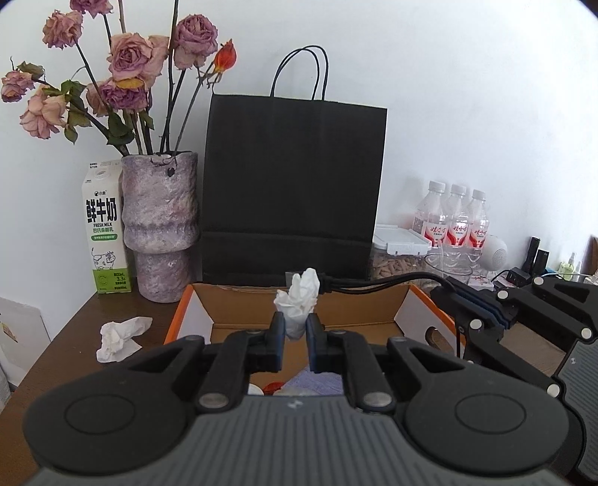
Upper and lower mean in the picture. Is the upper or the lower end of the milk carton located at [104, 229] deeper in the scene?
The lower end
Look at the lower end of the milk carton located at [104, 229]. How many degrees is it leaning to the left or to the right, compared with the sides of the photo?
To the right by 8°
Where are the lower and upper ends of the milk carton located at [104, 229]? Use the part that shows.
[116, 294] and [98, 162]
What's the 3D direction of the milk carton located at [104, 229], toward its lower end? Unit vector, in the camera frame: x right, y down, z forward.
[-0.05, 0.95, 0.31]
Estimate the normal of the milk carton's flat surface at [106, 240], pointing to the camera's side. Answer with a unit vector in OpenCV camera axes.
[0.35, 0.31, -0.88]
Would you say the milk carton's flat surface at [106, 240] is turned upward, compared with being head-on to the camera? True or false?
False
